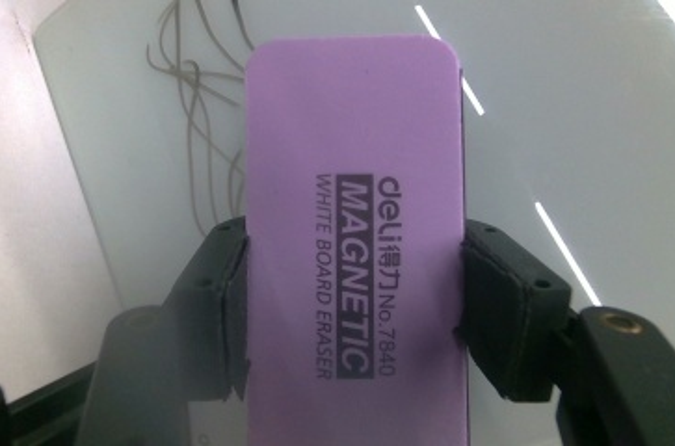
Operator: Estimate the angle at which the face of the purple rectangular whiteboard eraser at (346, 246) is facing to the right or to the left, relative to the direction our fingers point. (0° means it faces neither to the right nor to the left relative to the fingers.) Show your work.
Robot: Normal (right, down, forward): x=0.00, y=-0.05, z=-1.00
Fingers: x=-0.06, y=-0.30, z=0.95
Result: left by 4°
